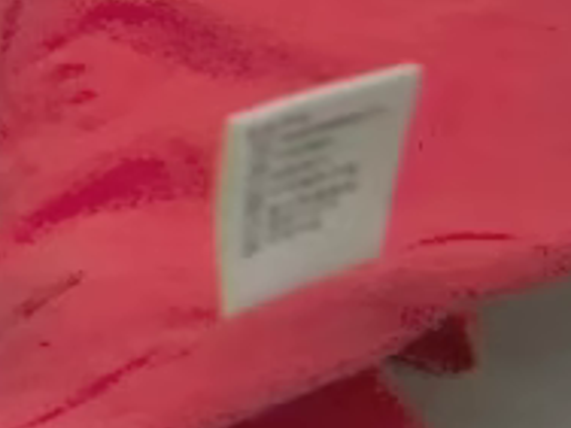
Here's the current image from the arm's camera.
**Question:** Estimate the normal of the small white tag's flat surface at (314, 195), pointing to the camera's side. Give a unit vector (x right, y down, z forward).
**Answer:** x=0.58, y=-0.42, z=-0.70

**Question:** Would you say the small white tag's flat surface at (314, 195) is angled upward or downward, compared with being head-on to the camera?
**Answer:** up

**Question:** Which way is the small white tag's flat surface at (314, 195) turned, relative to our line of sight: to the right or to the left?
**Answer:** right

